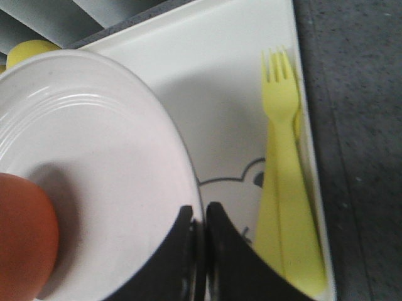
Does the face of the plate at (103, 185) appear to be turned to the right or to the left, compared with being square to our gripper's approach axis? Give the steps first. Normal (right, down, forward): [-0.37, -0.12, -0.92]
Fingers: [0.00, -0.37, 0.93]
Result: left
